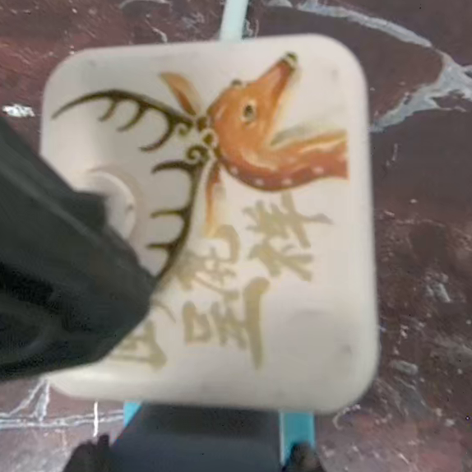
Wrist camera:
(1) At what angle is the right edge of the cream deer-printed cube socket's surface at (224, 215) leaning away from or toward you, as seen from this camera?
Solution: toward by 5°
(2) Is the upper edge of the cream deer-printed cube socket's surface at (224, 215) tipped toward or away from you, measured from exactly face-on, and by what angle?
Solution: away by 3°
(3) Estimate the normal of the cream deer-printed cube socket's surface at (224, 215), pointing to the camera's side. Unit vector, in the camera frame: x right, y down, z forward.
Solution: [-0.07, -0.03, -1.00]
